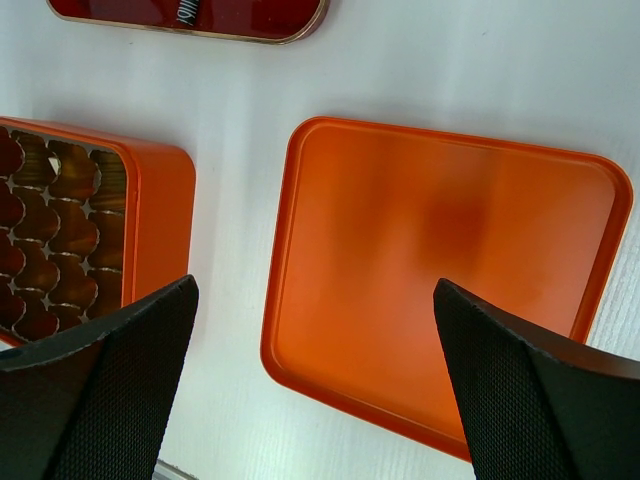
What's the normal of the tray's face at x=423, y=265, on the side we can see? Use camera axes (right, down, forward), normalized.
x=-0.40, y=0.16, z=-0.90
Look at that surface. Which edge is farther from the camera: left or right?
left
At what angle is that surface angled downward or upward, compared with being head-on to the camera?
13° down
